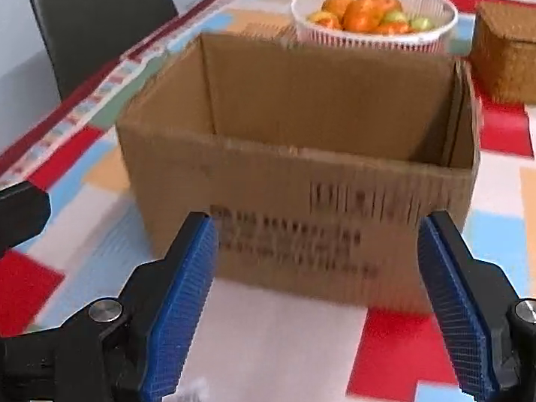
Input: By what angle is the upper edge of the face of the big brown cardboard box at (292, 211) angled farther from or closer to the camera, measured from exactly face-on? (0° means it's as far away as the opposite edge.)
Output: 47 deg closer.
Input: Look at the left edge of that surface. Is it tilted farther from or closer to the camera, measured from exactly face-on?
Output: Farther.
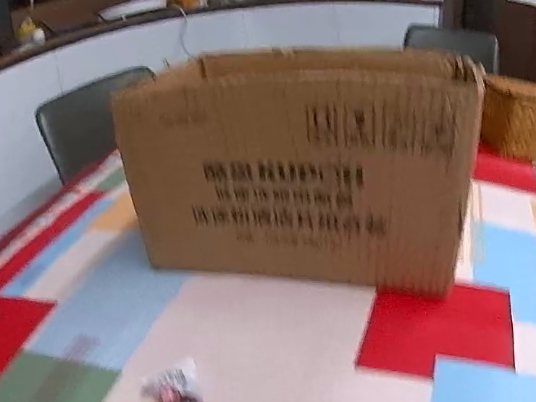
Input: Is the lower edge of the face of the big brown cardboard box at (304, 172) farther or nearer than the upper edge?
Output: Farther.
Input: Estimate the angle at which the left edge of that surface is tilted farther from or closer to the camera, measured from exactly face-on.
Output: 17 deg farther.
